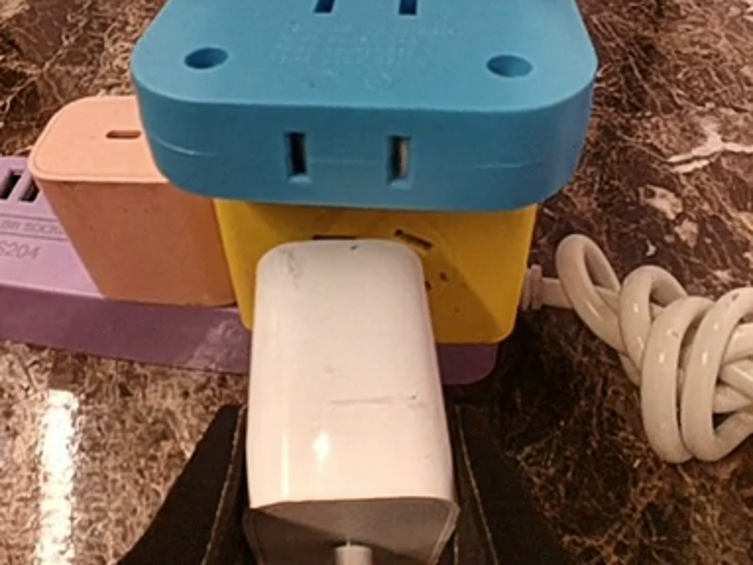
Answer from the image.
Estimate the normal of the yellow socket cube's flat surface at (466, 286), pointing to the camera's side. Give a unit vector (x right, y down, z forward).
[0.08, 0.76, -0.65]

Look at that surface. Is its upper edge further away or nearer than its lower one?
nearer

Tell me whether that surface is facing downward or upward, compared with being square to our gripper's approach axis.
down

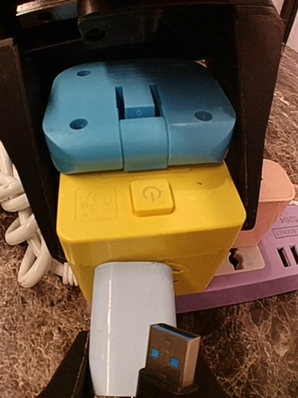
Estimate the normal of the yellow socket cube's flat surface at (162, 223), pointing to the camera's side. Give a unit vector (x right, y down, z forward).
[0.05, -0.52, -0.85]

